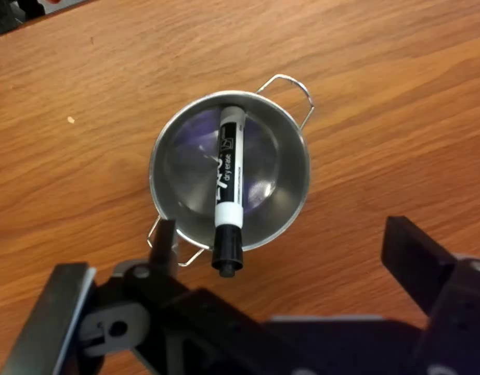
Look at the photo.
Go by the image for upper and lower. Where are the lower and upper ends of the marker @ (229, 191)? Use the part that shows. (227, 277) and (231, 106)
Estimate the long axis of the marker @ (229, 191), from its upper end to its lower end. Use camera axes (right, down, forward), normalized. [-0.01, 0.91, -0.42]
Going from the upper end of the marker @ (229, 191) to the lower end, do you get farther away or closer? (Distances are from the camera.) closer
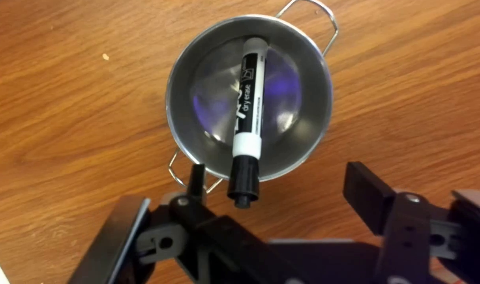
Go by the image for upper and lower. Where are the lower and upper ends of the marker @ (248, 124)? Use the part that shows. (242, 208) and (254, 37)
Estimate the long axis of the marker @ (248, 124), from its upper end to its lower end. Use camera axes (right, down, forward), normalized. [-0.07, 0.95, -0.31]
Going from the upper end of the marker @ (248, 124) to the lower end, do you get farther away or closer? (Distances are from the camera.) closer
